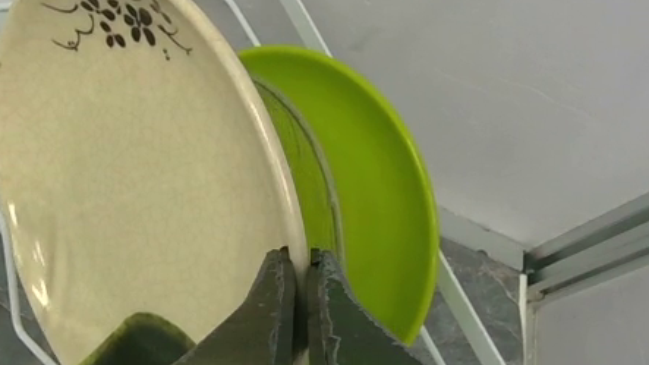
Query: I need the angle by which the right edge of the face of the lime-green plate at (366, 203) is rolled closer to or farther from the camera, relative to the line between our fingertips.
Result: 19 degrees closer to the camera.
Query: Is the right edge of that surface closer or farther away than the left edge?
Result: Closer.
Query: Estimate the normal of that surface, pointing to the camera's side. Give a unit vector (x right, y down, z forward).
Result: [-0.31, -0.02, -0.95]
